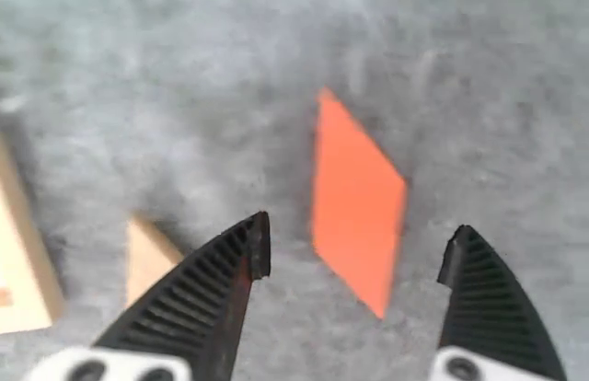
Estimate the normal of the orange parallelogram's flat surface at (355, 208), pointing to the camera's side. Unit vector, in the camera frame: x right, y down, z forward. (-0.02, 0.34, -0.94)
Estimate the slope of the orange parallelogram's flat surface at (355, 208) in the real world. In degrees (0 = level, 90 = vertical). 1 degree
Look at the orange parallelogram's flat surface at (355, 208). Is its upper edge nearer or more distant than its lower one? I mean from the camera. nearer
